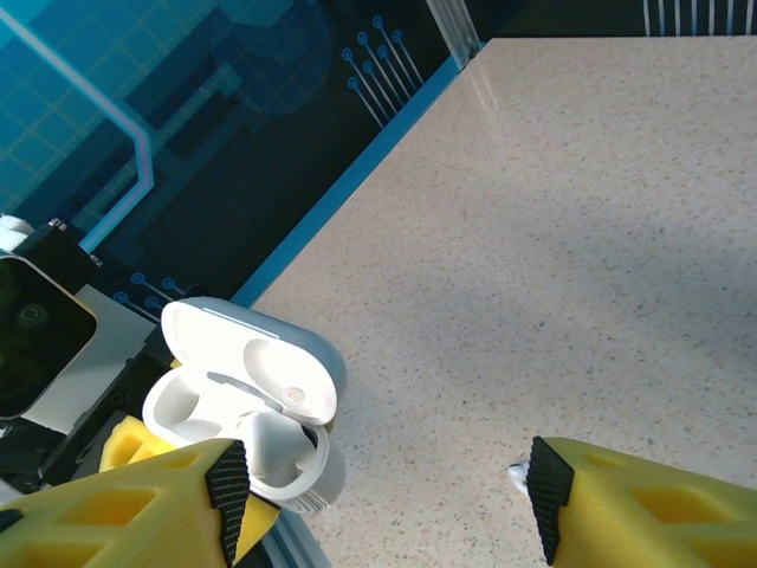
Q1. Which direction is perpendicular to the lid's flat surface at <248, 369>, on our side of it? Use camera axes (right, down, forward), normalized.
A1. (-0.50, 0.28, -0.82)

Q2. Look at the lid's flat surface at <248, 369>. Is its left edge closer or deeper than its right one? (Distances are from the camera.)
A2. Deeper

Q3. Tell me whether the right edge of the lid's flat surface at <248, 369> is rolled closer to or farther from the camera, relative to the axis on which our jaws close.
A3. Closer

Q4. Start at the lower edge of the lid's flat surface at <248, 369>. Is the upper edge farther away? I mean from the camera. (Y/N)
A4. N

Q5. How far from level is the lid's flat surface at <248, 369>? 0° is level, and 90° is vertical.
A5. 49°

